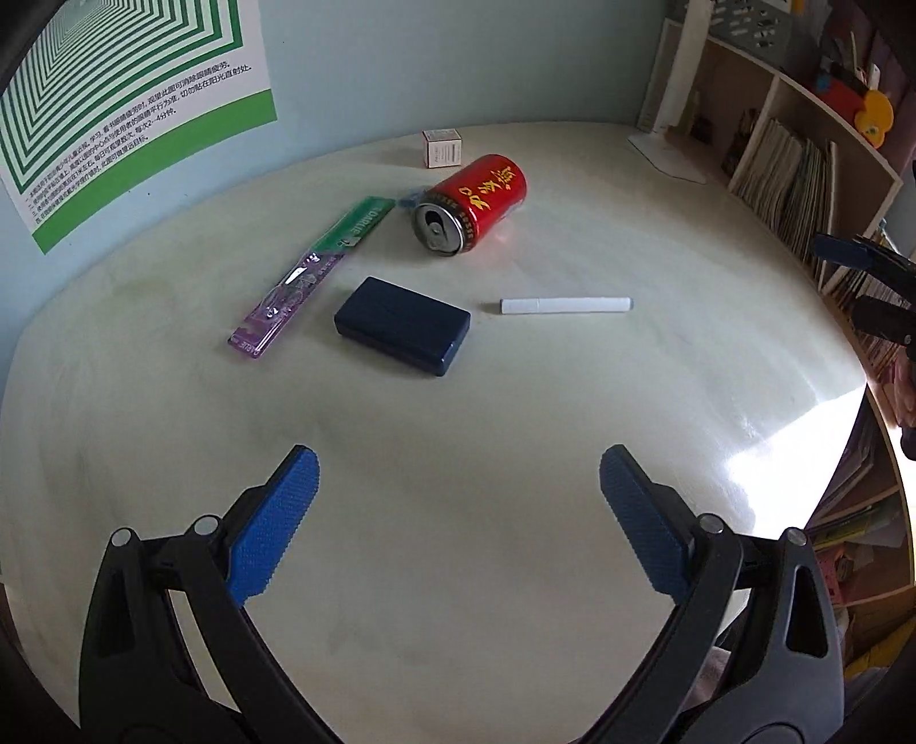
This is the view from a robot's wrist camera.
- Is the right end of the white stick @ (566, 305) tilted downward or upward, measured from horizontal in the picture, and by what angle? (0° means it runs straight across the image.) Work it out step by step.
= Ends: right (633, 305); left (499, 307)
Result: upward by 1°
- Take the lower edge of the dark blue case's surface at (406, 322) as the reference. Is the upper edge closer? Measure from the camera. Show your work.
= Normal (right, down, forward): (0.05, -0.50, -0.86)
Result: nope
